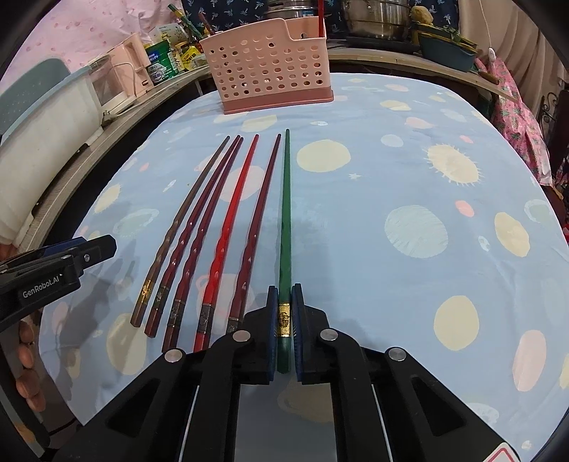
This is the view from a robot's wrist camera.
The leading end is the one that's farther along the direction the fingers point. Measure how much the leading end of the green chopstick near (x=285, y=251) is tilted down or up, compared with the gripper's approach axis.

up by 39°

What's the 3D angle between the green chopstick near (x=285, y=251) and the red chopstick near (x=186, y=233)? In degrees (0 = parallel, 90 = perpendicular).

9°

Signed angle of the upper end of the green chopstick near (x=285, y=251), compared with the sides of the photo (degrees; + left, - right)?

-1

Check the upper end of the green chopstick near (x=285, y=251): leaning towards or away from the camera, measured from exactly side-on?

away from the camera

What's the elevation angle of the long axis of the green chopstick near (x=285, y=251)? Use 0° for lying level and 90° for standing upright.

1°

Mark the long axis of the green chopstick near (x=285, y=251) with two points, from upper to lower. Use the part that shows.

(x=287, y=129) and (x=283, y=373)

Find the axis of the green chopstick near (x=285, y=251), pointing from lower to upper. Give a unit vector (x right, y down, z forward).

(0.02, -0.79, 0.62)

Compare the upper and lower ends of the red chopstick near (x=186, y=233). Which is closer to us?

the lower end

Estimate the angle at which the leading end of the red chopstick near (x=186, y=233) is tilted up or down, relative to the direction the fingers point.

up by 43°

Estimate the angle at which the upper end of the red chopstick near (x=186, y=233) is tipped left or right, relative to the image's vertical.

right by 24°

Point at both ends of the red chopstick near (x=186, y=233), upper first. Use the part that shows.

(x=238, y=136) and (x=149, y=336)

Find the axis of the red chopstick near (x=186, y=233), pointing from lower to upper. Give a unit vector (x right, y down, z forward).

(0.17, -0.81, 0.56)

